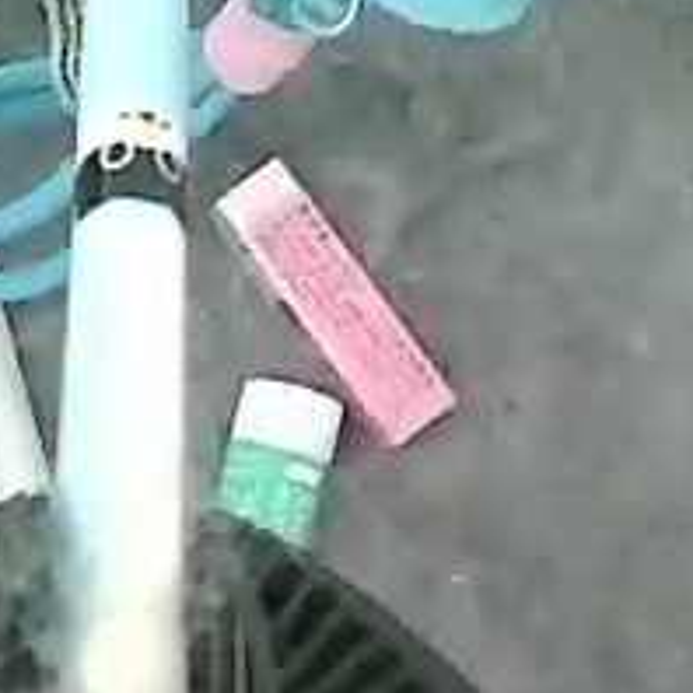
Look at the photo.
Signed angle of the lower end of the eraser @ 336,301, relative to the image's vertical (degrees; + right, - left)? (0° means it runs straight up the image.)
34
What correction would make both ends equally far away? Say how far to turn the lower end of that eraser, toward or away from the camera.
turn it toward the camera by 4°
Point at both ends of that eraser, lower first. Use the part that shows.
423,428 and 249,174
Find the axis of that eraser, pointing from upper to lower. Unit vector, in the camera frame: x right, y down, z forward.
(0.56, 0.82, 0.10)
